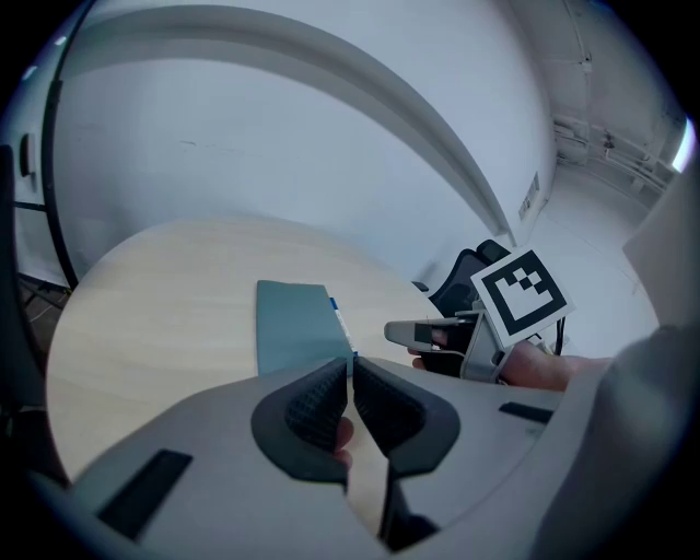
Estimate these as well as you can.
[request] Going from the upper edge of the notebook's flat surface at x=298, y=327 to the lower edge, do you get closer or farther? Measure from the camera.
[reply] Closer.
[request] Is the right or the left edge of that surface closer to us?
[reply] The left edge.
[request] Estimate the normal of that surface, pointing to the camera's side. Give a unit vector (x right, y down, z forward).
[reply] x=0.39, y=-0.76, z=-0.51
